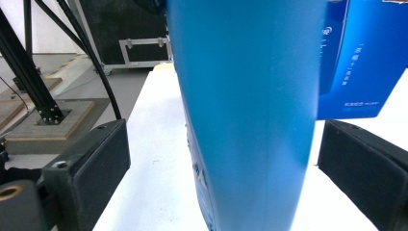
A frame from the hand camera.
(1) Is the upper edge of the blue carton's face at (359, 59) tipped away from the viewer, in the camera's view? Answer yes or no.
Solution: No
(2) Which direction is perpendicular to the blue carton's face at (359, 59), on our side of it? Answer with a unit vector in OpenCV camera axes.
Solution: (0.01, 0.63, -0.78)
